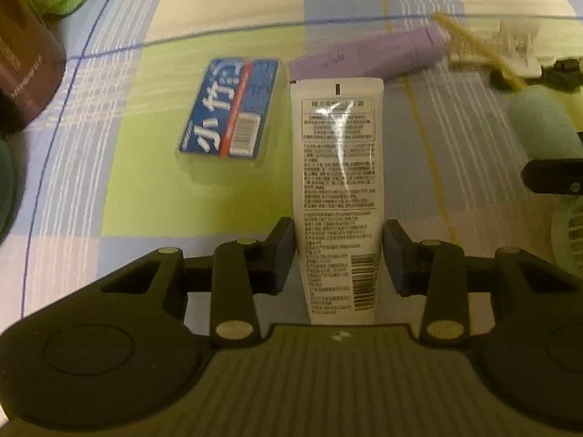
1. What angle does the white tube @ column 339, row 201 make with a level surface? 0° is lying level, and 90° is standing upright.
18°
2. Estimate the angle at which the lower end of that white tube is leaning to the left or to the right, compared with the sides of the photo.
to the left by 1°
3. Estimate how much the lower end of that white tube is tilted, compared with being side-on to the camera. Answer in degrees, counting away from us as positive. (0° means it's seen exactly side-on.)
-3
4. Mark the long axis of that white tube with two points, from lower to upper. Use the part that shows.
column 336, row 324 and column 341, row 78
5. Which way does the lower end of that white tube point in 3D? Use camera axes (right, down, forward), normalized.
x=-0.03, y=1.00, z=0.01
